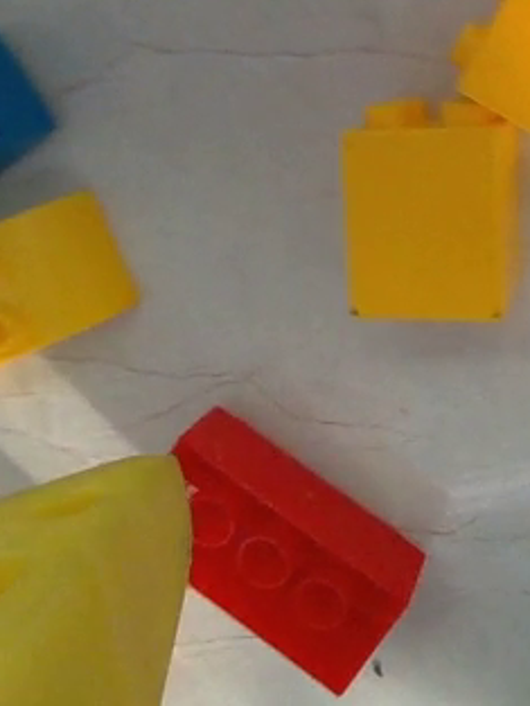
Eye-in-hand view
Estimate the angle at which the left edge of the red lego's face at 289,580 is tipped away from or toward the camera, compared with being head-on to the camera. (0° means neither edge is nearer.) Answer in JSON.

{"direction": "away", "degrees": 22}

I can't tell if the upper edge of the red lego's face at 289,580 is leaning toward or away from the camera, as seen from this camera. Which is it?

Toward

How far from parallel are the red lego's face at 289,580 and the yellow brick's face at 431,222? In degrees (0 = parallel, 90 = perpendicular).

3 degrees

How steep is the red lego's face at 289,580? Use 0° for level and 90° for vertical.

3 degrees

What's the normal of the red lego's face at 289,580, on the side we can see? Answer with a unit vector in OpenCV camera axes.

(-0.36, 0.28, -0.89)

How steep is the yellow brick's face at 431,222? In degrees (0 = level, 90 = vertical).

1 degree

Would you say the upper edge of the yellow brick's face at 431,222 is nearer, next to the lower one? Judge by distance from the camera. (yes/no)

Yes

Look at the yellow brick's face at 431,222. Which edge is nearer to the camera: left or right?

The right edge

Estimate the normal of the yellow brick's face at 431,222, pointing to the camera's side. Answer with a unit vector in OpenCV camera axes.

(-0.35, 0.33, -0.88)

